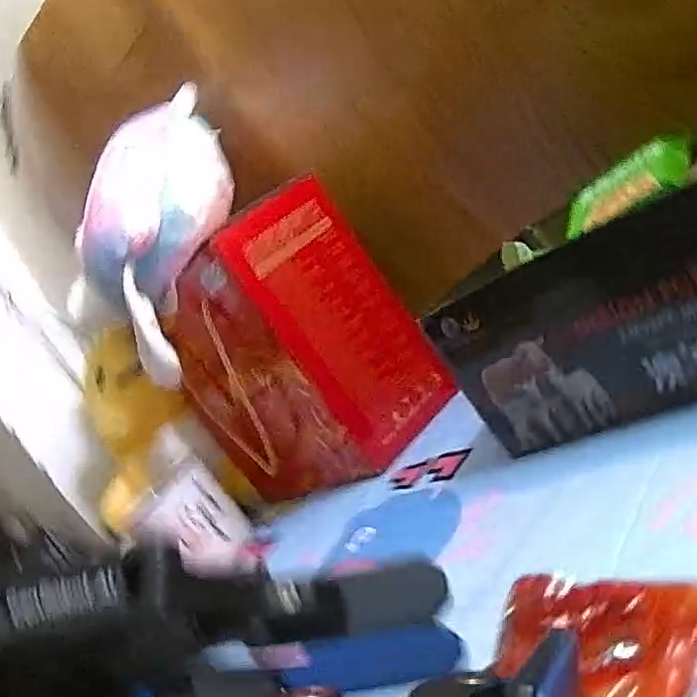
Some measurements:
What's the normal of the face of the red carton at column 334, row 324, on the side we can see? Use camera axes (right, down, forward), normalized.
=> x=0.47, y=-0.25, z=-0.85
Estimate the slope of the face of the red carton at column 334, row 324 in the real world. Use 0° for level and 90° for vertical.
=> 89 deg
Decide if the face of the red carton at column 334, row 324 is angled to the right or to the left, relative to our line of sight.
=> to the right
